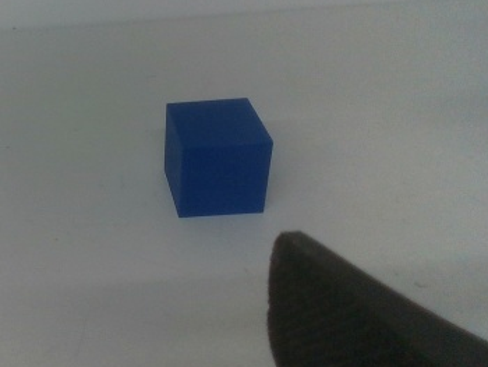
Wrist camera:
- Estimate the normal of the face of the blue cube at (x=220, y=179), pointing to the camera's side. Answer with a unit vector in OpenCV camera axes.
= (0.27, 0.59, -0.76)
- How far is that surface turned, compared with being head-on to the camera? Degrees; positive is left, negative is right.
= -18
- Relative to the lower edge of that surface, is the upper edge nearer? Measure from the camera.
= Yes.
